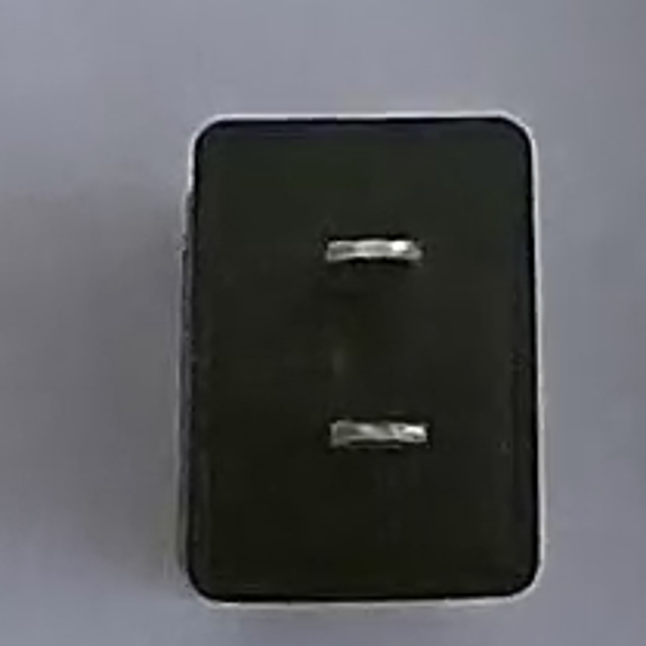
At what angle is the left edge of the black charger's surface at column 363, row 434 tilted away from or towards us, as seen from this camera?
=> 1 degree towards
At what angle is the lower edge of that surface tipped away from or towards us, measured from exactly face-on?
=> 5 degrees away
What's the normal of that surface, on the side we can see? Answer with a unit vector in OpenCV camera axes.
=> (-0.01, 0.02, -1.00)
